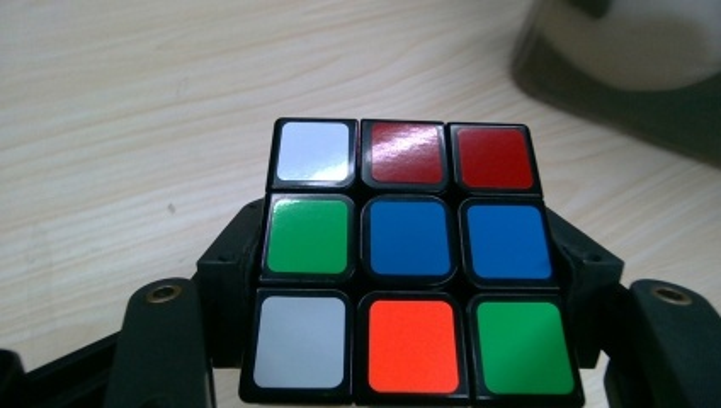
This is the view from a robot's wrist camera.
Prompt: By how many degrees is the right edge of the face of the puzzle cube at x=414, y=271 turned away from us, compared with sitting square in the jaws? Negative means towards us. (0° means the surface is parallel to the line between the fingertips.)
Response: -1

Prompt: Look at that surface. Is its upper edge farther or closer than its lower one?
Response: Farther

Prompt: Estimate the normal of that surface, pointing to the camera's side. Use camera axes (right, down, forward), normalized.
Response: x=-0.02, y=-0.44, z=-0.90

